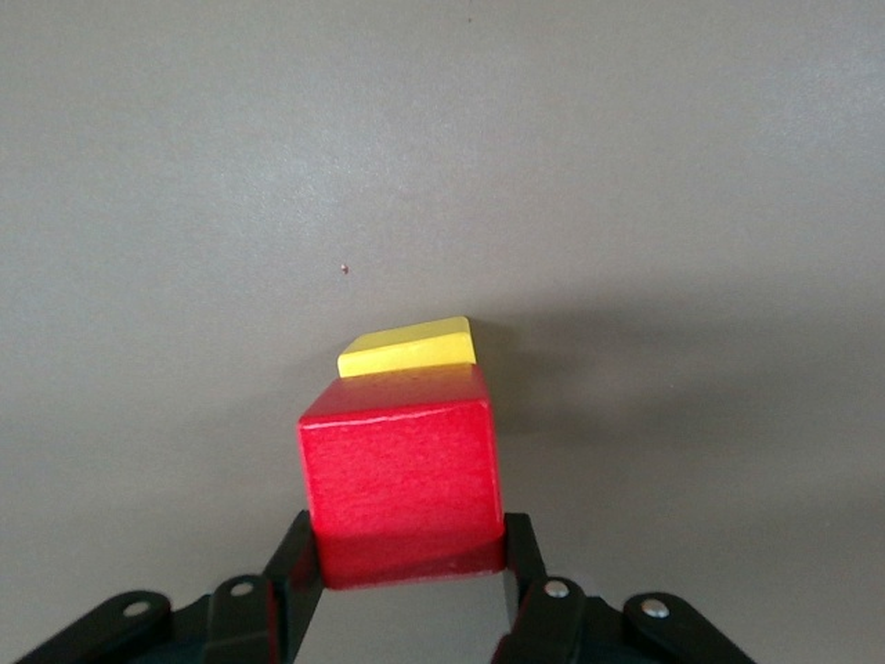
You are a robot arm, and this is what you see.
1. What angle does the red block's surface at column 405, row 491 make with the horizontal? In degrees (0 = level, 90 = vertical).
4°
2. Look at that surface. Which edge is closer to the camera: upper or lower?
Upper
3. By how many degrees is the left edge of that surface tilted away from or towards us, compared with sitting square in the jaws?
Away by 1°
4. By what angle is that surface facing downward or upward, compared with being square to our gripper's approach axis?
Down by 2°
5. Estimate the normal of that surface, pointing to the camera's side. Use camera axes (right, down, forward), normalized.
[-0.02, 0.11, -0.99]
